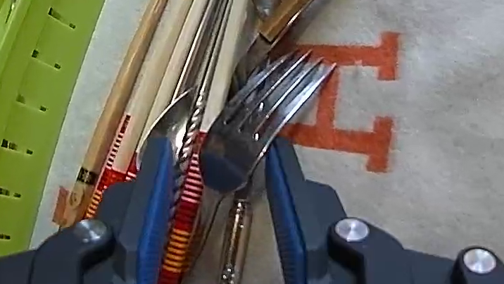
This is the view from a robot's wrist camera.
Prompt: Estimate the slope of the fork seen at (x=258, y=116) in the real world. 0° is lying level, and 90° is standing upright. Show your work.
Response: Ends: upper (x=312, y=47); lower (x=203, y=183)
Axis, lower to upper (right, down, forward): x=0.58, y=-0.73, z=0.36
Up: x=-0.42, y=-0.22, z=-0.88
Result: 23°

